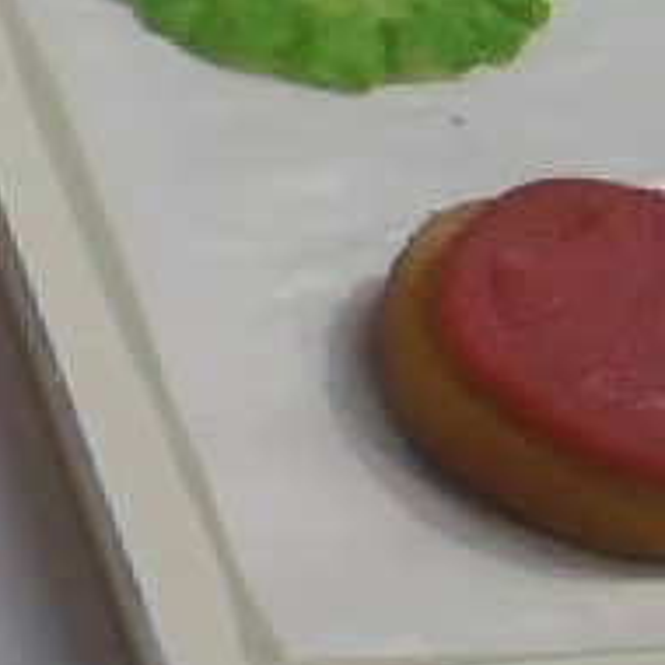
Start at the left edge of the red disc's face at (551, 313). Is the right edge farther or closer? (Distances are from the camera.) farther
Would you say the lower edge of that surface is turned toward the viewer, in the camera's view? yep
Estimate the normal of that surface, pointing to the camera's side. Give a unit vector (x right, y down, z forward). [0.29, -0.71, -0.64]
